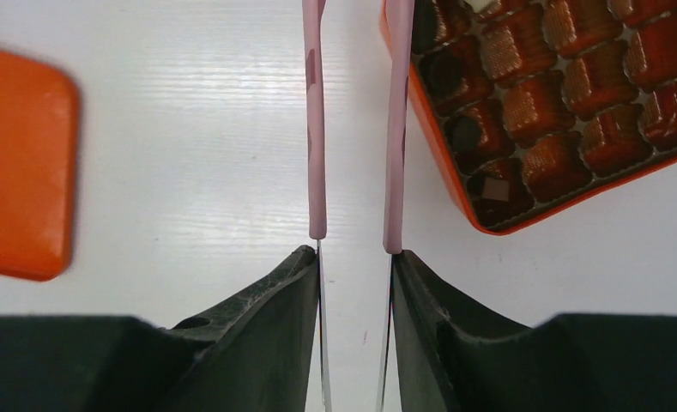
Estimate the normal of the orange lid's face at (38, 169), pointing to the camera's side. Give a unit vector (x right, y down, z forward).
[-0.06, 0.29, -0.96]
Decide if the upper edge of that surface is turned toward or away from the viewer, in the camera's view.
toward the viewer
